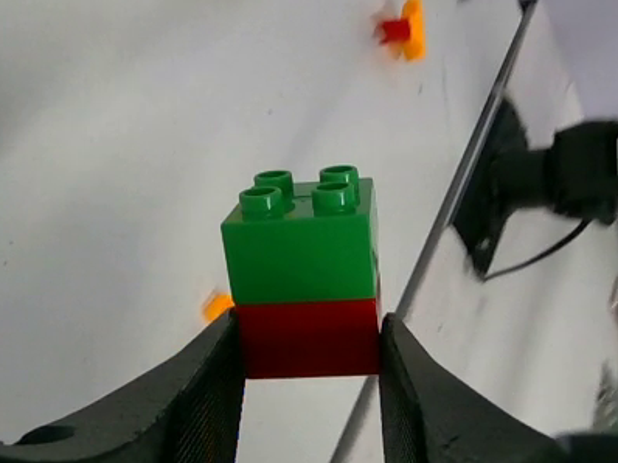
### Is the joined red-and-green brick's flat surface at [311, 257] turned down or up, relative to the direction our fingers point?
Up

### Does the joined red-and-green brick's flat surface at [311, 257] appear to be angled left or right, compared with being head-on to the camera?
Left

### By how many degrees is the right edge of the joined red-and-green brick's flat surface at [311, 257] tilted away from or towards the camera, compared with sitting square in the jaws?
5° towards

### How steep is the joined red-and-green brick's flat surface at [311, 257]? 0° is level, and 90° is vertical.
60°

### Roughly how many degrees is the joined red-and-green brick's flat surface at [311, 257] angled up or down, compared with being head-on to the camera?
20° down

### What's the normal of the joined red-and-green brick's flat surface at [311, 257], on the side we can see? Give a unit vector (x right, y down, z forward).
[-0.14, 0.30, -0.95]

